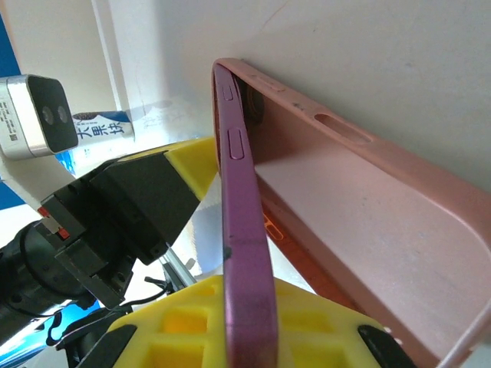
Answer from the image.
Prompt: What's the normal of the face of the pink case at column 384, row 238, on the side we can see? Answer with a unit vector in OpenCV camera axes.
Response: x=-0.86, y=0.26, z=-0.43

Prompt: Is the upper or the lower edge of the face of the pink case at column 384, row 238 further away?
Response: the lower edge

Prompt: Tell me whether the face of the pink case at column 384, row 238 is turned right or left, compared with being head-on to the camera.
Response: left

